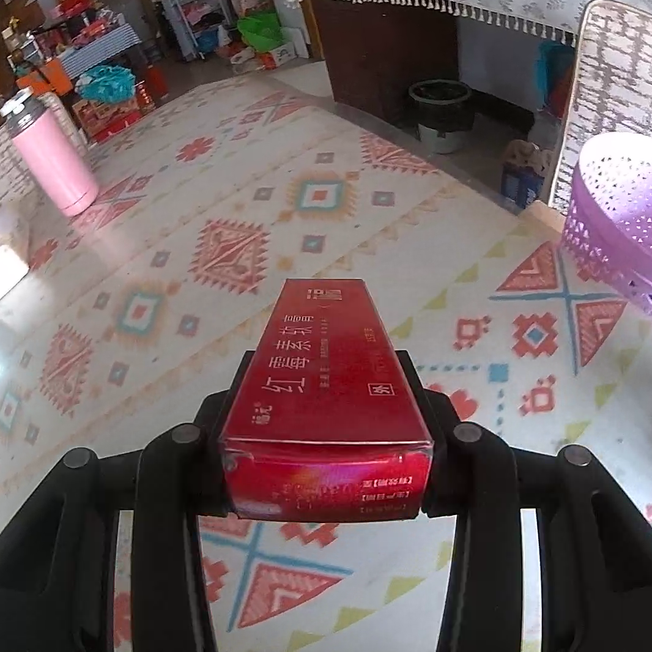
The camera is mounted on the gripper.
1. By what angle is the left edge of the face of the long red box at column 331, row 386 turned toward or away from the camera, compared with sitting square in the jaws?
0°
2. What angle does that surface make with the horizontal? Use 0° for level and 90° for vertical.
36°
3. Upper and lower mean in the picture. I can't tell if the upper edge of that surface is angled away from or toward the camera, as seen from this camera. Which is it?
away
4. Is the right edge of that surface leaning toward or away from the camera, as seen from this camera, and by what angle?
2° away
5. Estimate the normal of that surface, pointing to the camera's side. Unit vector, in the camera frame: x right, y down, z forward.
(0.02, -0.90, -0.44)
